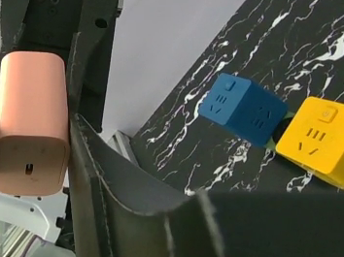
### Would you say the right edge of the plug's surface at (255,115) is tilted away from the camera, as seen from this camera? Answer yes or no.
yes

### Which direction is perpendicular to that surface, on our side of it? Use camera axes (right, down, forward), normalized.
x=0.47, y=0.29, z=-0.83

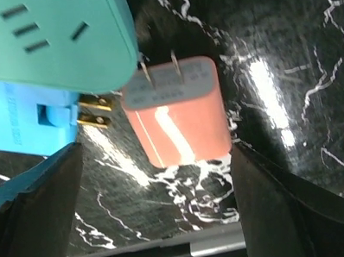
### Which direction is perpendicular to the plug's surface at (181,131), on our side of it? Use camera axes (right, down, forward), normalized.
x=0.01, y=0.73, z=-0.68

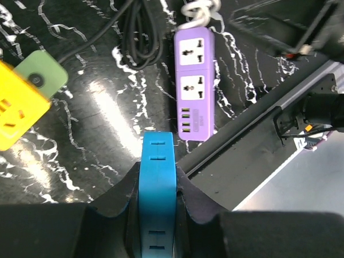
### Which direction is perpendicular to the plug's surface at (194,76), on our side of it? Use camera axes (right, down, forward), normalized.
x=-0.15, y=0.17, z=-0.97

